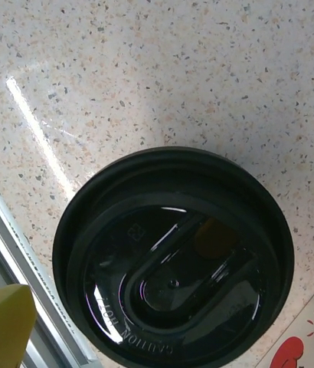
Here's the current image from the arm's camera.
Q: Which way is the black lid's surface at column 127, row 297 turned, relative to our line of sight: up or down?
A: Down
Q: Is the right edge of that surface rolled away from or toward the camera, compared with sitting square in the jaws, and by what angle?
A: 0 degrees
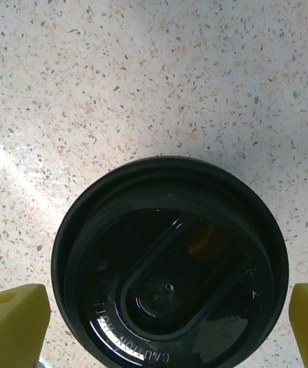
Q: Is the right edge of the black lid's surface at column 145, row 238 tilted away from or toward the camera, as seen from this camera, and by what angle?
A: 6 degrees toward
